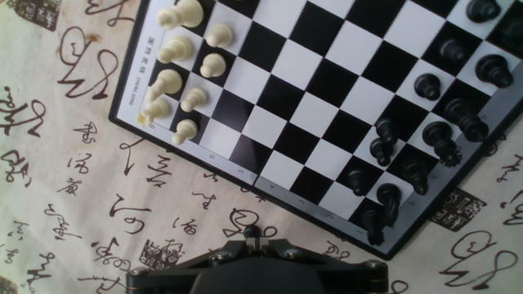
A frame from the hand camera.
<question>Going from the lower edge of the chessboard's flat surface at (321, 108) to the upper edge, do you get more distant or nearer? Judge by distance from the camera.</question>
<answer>nearer</answer>
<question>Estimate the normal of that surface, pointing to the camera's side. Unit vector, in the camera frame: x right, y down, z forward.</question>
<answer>[-0.20, 0.43, -0.88]</answer>
